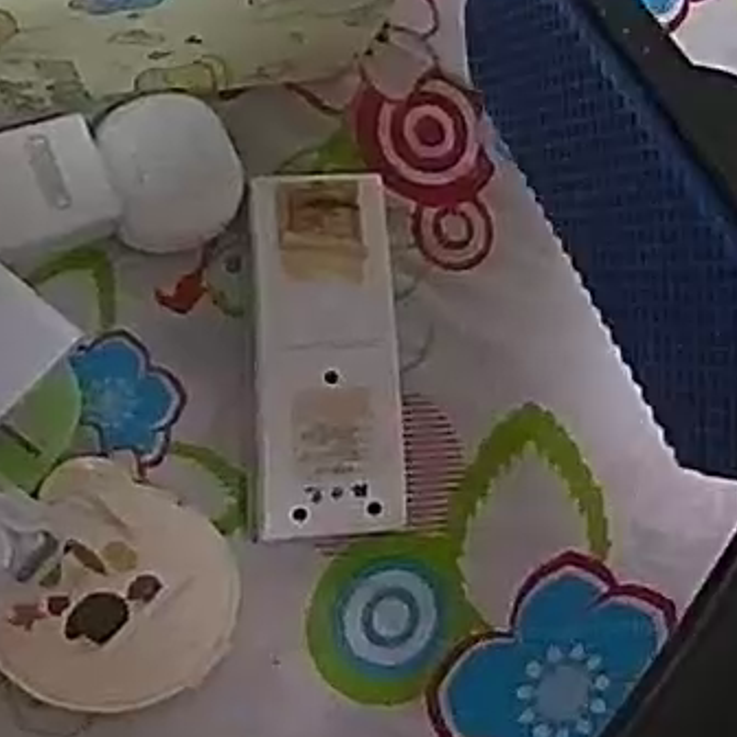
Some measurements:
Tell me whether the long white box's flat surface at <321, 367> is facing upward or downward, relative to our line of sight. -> up
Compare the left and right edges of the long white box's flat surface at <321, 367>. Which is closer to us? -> left
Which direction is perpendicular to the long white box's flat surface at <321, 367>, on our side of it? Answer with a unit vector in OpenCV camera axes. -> x=0.30, y=-0.22, z=-0.93
